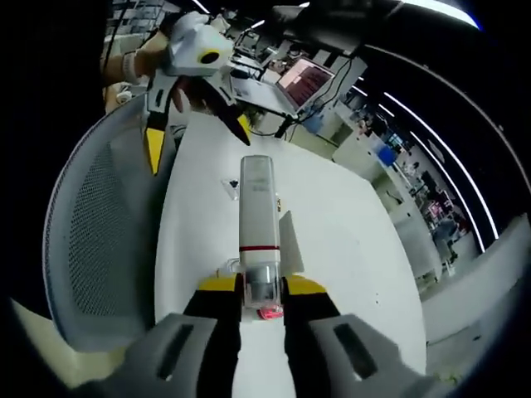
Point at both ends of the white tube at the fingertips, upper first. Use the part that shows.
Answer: x=257, y=155 and x=262, y=319
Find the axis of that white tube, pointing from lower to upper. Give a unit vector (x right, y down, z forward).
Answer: (-0.04, -0.89, 0.45)
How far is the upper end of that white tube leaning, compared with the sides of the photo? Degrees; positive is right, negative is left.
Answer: -2
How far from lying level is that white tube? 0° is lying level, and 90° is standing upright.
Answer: 12°
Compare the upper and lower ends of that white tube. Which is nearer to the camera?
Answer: Lower
